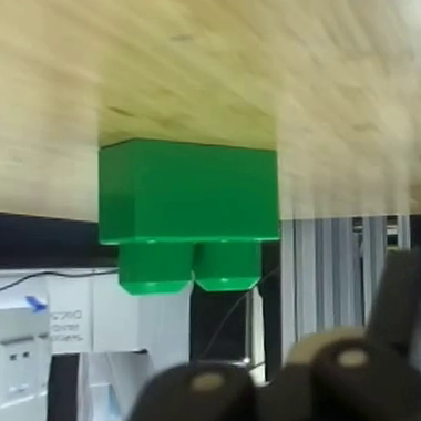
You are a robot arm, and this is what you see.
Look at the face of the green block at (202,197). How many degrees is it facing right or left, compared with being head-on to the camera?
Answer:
Right by 28°.
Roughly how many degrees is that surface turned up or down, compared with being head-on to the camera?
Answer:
Up by 3°.
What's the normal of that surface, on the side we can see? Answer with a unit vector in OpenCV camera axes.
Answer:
(0.47, -0.03, -0.88)
